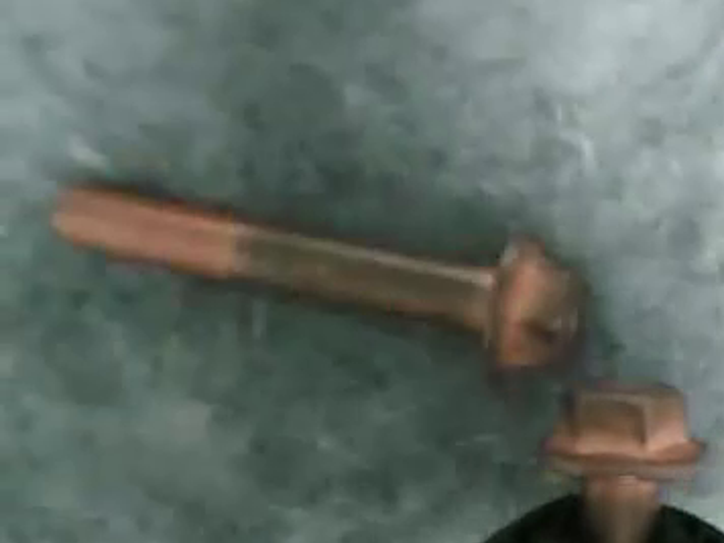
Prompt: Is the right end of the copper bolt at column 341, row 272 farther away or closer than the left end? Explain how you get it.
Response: Ends: right column 579, row 322; left column 54, row 212
Axis, left to right (right, down, forward): x=0.90, y=0.18, z=-0.40
Result: closer

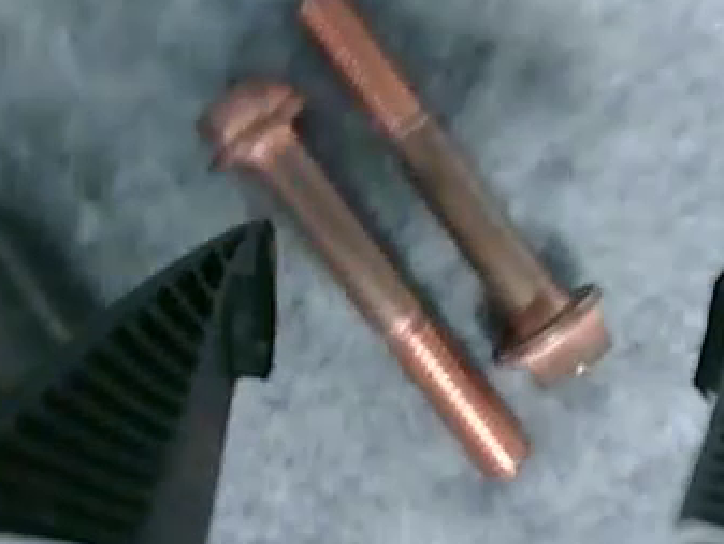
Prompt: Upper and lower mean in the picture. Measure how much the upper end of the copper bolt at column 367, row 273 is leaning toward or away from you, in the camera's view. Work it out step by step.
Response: Ends: upper column 230, row 90; lower column 517, row 473
Axis, lower to upper (right, down, forward): x=-0.61, y=-0.79, z=-0.09
Result: toward by 6°

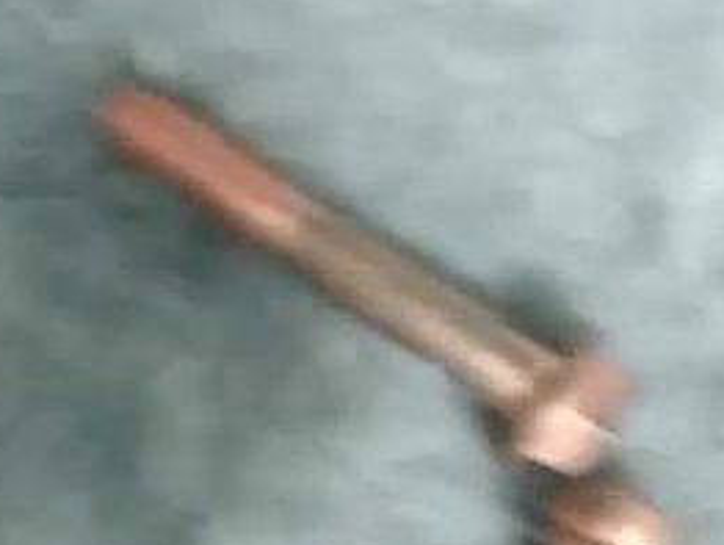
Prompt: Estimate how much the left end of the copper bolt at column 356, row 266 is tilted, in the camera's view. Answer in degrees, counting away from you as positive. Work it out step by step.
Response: Ends: left column 106, row 98; right column 614, row 438
Axis, right to left (right, down, forward): x=-0.83, y=-0.56, z=-0.04
Result: -2

